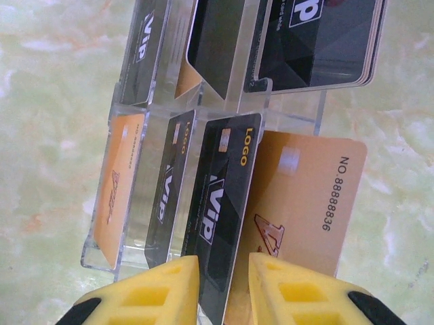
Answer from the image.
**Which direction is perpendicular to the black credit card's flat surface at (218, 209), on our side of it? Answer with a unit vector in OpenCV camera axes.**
[-0.88, -0.17, -0.45]

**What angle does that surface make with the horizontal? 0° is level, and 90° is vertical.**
71°

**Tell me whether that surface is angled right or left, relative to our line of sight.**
Left

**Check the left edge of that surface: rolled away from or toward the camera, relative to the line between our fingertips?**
Away from the camera

